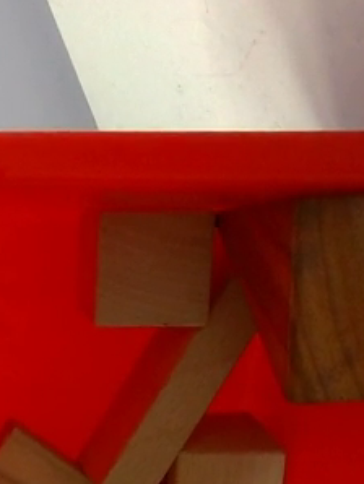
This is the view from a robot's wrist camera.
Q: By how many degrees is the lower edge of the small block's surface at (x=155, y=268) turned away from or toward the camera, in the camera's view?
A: toward by 3°
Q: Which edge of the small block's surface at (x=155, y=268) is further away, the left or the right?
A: right
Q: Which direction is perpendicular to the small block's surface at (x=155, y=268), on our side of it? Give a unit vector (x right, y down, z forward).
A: (0.32, -0.08, -0.94)
